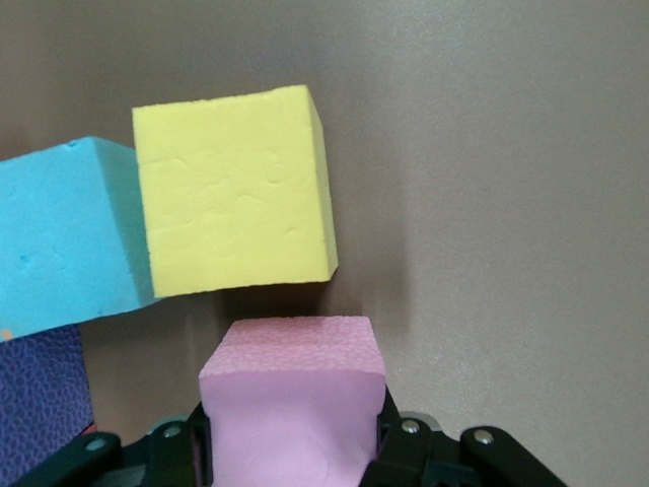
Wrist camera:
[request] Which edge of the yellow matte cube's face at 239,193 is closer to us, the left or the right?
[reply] the right edge
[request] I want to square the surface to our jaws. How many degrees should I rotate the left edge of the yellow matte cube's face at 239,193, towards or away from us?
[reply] turn it towards us by 5 degrees
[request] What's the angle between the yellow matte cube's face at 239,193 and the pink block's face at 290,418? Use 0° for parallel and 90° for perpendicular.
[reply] 4 degrees
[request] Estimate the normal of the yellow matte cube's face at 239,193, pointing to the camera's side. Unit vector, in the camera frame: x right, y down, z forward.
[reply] [-0.08, 0.02, -1.00]
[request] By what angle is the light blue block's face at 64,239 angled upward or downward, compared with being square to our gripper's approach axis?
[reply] upward by 3 degrees
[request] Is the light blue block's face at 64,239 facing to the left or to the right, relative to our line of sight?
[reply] to the left
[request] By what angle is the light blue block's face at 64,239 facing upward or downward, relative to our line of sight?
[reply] downward by 3 degrees
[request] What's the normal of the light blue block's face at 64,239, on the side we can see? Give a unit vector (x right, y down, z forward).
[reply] [-0.08, 0.05, -1.00]
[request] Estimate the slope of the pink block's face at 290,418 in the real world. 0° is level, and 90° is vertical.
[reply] 5 degrees
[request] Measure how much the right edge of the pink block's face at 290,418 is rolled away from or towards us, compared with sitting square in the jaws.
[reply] 0 degrees
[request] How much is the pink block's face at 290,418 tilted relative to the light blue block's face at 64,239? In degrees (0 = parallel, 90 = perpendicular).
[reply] 4 degrees
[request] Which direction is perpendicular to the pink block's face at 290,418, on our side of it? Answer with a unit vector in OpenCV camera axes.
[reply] [0.00, 0.04, -1.00]
